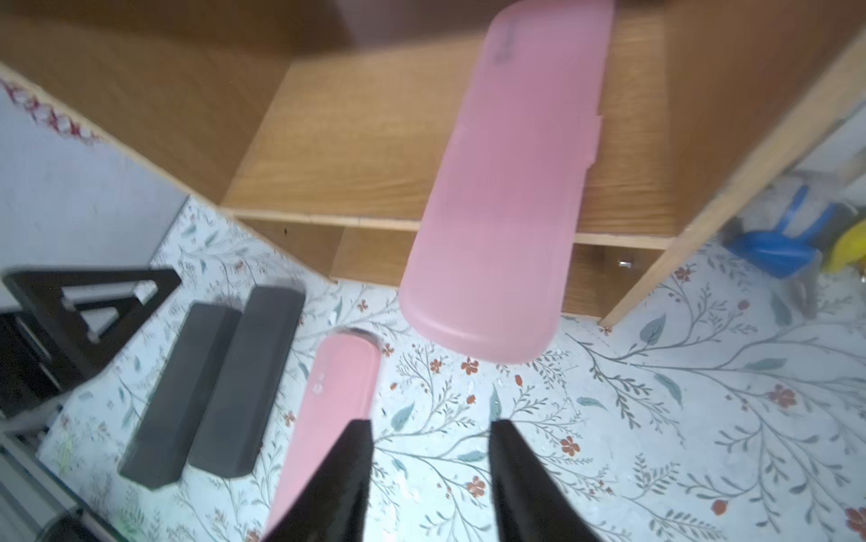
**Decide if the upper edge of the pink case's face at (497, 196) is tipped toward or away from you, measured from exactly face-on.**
Away from me.

